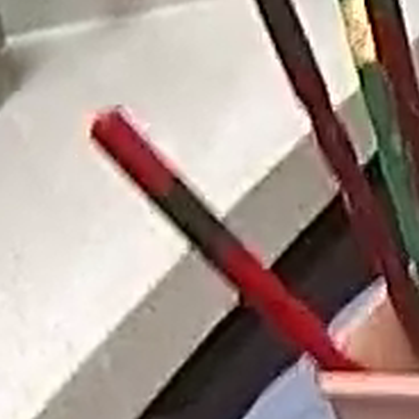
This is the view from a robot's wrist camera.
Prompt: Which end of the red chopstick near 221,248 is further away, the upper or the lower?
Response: Lower.

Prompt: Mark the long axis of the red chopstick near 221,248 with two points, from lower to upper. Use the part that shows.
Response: 351,378 and 97,114

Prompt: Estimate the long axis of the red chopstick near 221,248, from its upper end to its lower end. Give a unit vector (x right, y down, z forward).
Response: x=0.68, y=0.67, z=0.30

